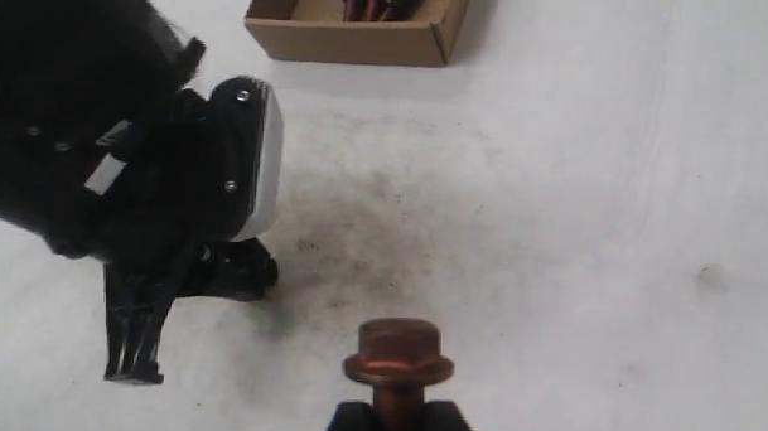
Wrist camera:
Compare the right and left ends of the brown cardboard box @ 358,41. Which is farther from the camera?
Left
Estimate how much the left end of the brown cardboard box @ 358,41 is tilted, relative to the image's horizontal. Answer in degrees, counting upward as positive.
2
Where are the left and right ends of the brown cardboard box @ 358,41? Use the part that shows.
247,37 and 466,44
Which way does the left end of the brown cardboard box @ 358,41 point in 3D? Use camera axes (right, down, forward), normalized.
(-0.89, -0.13, 0.43)
